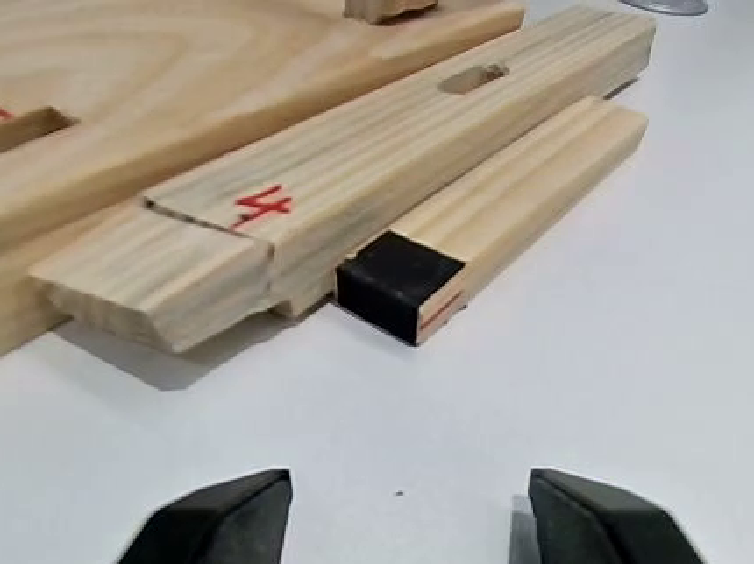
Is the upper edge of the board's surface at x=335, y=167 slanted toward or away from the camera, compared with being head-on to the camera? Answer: away
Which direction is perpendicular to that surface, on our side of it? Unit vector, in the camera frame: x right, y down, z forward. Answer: (-0.01, -0.81, -0.58)
